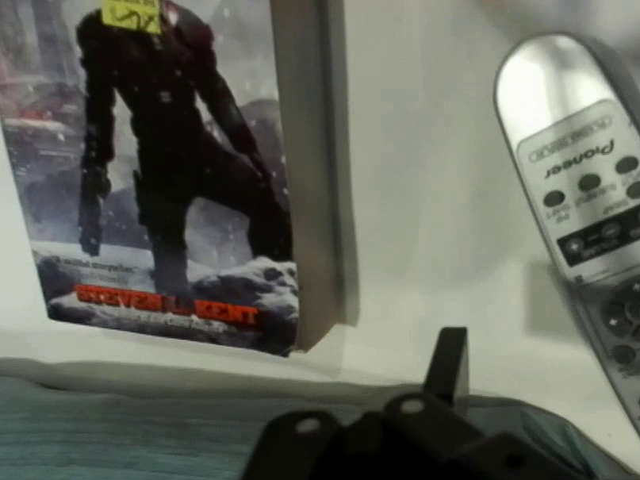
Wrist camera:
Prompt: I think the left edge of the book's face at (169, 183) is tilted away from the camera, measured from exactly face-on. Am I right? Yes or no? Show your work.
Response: Normal (right, down, forward): x=-0.47, y=0.27, z=-0.84
Result: yes

